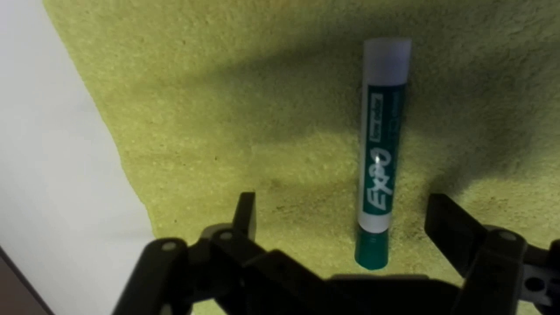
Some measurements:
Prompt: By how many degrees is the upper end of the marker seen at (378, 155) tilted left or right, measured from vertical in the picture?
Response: 4° right

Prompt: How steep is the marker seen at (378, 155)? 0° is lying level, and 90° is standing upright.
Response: 2°

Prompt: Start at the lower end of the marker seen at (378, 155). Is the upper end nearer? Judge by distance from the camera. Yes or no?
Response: Yes

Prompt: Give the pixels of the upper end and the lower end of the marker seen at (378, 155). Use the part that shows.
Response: (387, 37) and (370, 269)

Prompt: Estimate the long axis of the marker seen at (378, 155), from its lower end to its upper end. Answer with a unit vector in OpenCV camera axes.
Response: [-0.07, -0.91, -0.42]

